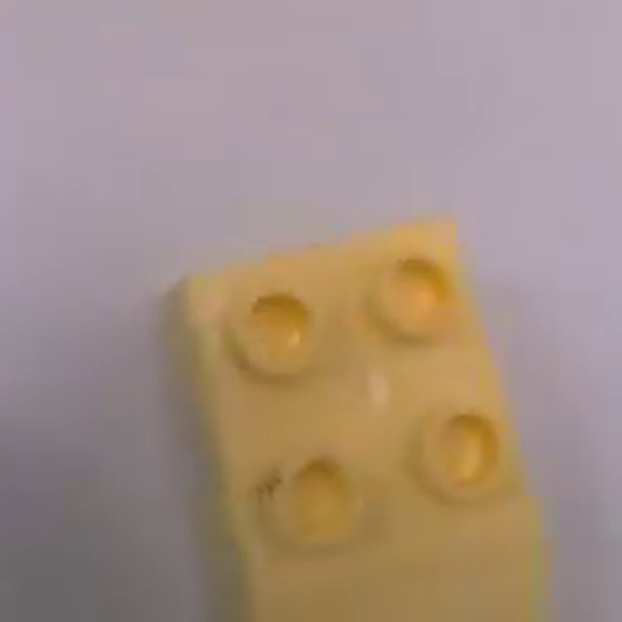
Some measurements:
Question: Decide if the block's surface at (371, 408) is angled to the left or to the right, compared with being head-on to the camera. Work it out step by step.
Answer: Normal (right, down, forward): (0.26, -0.09, -0.96)
Result: to the right

